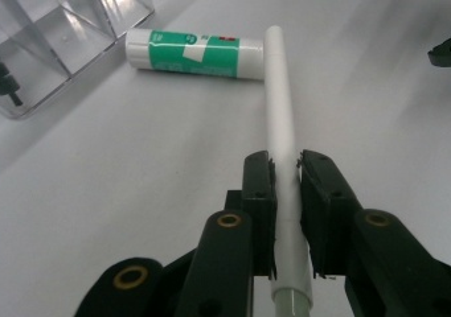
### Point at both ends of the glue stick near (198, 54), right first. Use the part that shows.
(264, 60) and (126, 48)

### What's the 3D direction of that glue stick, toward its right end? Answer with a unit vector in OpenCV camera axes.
[1.00, 0.07, -0.04]

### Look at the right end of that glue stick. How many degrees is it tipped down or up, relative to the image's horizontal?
5 degrees down

